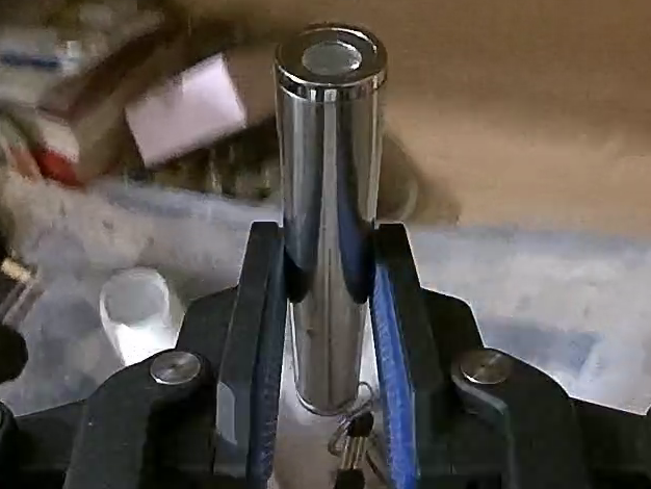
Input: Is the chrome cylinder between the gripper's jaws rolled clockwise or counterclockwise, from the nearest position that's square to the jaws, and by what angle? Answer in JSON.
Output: {"direction": "counterclockwise", "degrees": 1}
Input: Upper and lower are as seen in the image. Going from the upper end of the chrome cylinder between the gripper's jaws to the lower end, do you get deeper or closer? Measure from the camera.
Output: Deeper.
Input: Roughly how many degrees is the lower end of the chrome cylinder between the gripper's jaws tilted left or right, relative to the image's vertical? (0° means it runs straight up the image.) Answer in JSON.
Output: {"direction": "none", "degrees": 0}
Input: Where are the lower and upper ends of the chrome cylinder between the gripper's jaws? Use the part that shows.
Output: (329, 416) and (330, 24)
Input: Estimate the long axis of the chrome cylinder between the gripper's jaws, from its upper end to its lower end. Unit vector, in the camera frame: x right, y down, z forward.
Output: (0.00, 0.77, 0.64)
